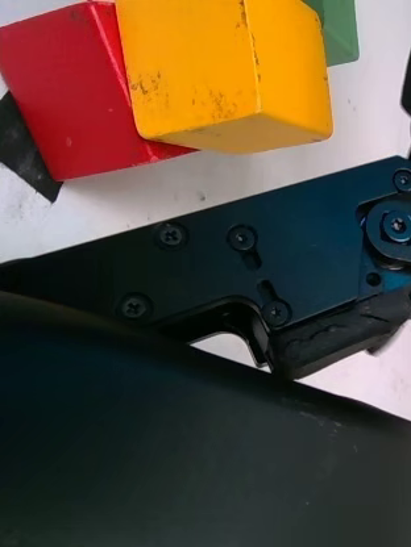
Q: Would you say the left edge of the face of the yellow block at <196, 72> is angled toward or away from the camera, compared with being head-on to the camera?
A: away
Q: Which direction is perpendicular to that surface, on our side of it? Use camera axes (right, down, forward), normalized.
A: [-0.65, 0.15, -0.74]
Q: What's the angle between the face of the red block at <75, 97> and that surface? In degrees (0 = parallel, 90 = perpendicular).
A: 12 deg
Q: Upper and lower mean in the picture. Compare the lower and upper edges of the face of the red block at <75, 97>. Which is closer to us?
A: upper
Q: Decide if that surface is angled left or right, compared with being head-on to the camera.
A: left
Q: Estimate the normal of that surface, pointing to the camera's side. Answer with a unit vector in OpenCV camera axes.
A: [-0.59, 0.36, -0.73]
